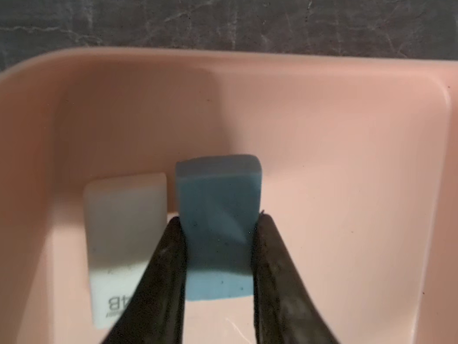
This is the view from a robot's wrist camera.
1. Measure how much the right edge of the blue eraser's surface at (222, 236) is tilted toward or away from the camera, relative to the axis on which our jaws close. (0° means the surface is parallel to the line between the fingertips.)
1 deg away.
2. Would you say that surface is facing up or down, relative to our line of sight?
Down.
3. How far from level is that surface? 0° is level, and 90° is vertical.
16 deg.
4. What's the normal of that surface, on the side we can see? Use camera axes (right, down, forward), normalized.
x=0.04, y=0.47, z=-0.88
